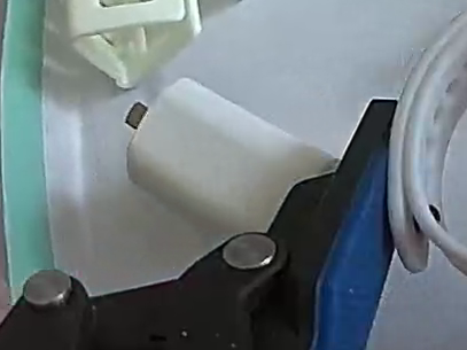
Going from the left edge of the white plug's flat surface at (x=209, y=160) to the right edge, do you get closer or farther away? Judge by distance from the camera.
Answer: Closer.
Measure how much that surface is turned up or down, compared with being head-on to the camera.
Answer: Up by 22 degrees.
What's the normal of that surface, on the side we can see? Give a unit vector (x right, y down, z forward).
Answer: x=-0.42, y=-0.31, z=-0.85
